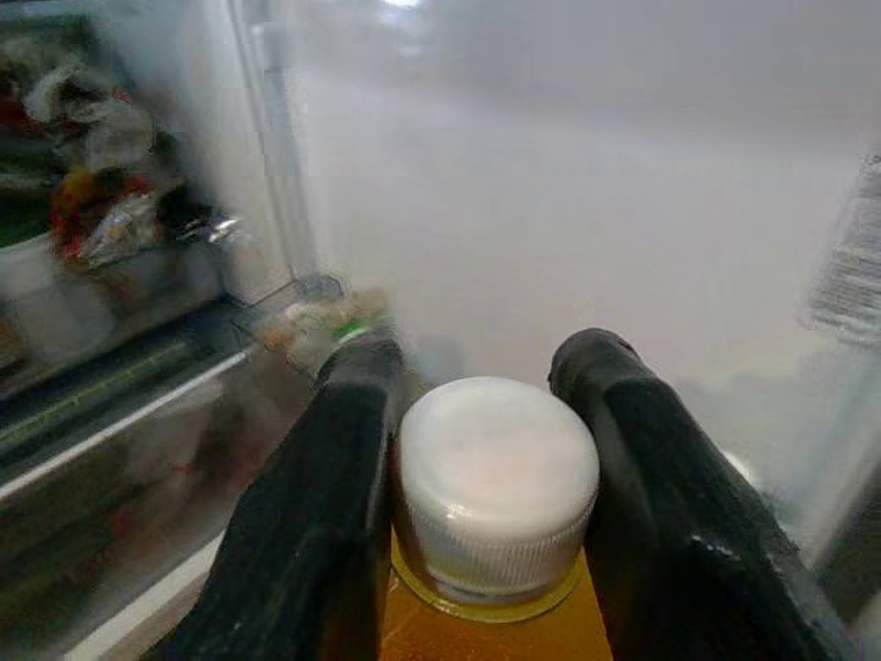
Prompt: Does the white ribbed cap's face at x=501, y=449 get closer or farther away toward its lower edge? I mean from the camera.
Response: Closer

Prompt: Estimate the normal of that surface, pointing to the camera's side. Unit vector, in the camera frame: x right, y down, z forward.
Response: [0.01, -0.80, -0.60]

